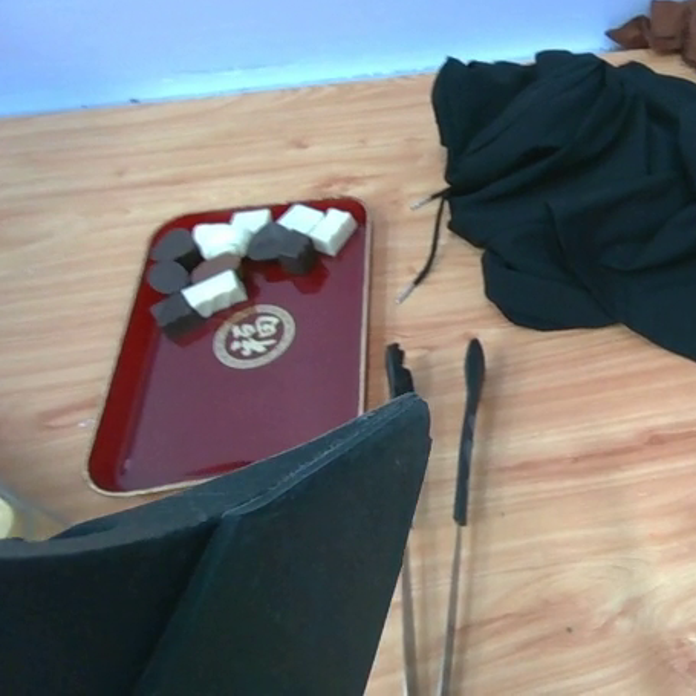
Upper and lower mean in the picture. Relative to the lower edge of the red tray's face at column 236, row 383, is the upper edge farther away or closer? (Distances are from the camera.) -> Farther away
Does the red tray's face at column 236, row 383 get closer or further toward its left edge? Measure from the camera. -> Further
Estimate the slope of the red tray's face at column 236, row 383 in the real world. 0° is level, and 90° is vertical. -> 1°
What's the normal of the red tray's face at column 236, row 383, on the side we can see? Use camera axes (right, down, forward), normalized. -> [-0.30, -0.53, -0.80]
